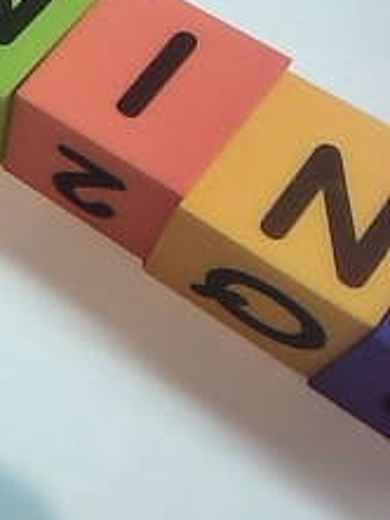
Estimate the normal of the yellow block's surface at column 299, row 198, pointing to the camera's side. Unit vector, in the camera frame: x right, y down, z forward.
x=0.21, y=-0.32, z=-0.92
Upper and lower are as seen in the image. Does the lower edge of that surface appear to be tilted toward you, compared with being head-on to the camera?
Yes.
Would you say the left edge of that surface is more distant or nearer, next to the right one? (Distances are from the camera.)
Nearer.
